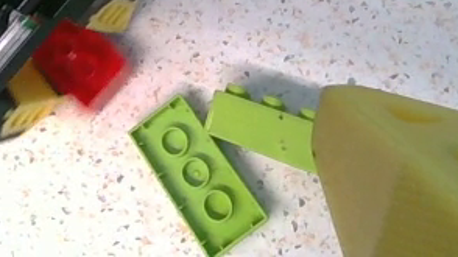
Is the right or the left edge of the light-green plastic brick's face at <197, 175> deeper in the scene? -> left
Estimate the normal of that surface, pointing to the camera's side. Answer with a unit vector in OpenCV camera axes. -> [-0.14, -0.06, -0.99]
